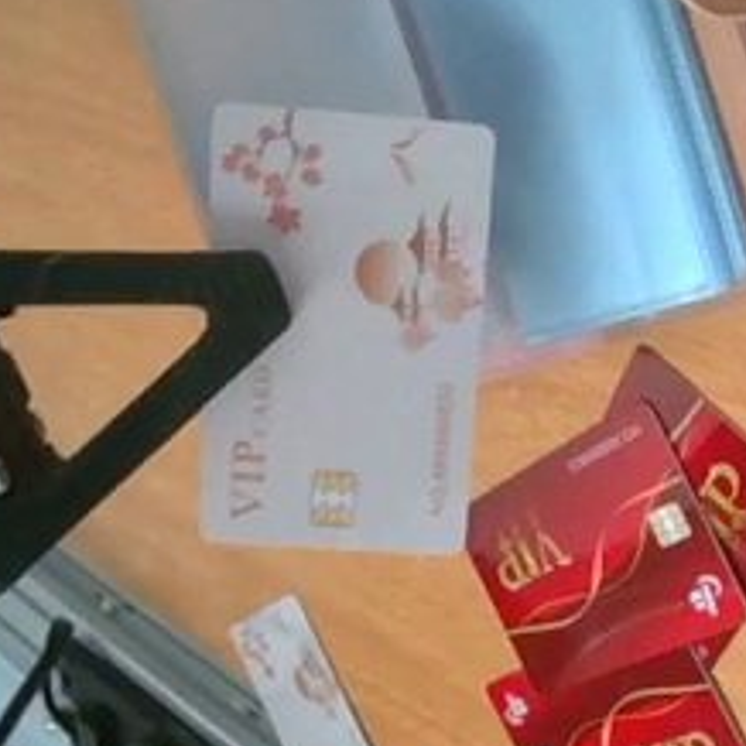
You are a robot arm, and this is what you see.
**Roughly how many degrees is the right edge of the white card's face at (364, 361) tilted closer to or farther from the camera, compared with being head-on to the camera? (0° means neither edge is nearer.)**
3 degrees closer

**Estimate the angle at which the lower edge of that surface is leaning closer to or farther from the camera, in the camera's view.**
7 degrees farther

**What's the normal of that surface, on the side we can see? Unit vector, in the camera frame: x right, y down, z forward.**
[-0.05, 0.13, -0.99]

